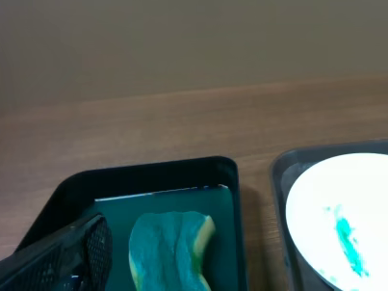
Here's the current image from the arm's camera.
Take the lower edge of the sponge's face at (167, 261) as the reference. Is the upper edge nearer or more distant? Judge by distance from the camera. more distant
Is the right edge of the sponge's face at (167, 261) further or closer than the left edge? closer
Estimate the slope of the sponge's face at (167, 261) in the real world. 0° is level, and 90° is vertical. 3 deg
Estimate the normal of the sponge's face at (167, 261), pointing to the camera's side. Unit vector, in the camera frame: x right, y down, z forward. (-0.15, -0.80, -0.58)
